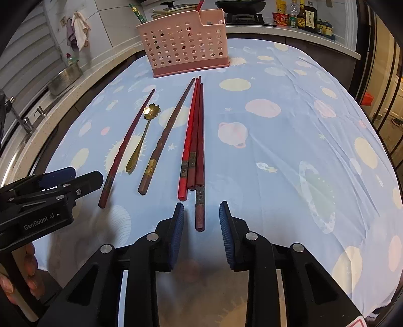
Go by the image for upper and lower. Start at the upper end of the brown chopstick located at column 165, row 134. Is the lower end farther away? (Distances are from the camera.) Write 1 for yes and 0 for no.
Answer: 0
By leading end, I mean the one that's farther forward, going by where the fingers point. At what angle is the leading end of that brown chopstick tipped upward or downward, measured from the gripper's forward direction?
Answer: upward by 43 degrees
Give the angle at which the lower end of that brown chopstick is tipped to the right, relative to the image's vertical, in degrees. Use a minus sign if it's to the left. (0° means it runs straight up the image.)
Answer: -25
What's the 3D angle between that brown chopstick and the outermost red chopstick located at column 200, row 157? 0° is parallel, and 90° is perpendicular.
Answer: 10 degrees
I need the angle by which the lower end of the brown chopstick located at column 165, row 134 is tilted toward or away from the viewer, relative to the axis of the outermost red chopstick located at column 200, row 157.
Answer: away from the viewer by 5 degrees
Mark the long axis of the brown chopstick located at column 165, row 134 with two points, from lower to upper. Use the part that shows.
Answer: column 140, row 194 and column 194, row 78
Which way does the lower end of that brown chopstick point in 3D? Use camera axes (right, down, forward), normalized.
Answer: x=-0.18, y=0.81, z=-0.55
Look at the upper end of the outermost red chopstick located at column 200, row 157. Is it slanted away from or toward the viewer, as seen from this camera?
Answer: away from the viewer
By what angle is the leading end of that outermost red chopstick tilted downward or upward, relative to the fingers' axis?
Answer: upward by 42 degrees
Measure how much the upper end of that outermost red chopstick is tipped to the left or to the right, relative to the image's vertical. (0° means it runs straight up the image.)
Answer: to the right by 1 degree
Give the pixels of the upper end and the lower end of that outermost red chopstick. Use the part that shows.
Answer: column 201, row 83 and column 199, row 231
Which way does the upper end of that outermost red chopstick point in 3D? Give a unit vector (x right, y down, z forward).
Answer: x=0.01, y=-0.81, z=0.58
